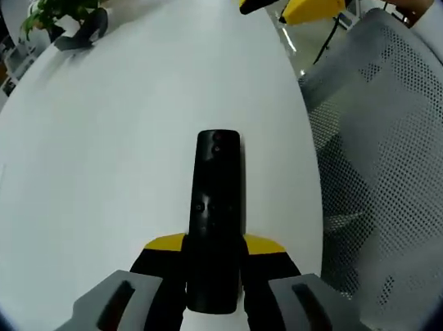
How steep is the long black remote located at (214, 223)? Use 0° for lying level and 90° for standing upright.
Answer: 1°
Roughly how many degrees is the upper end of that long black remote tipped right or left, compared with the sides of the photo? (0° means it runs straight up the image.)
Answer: 2° right
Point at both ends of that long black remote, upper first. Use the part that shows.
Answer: (217, 130) and (211, 313)
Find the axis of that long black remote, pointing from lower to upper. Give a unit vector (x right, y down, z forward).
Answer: [0.02, -0.93, 0.37]
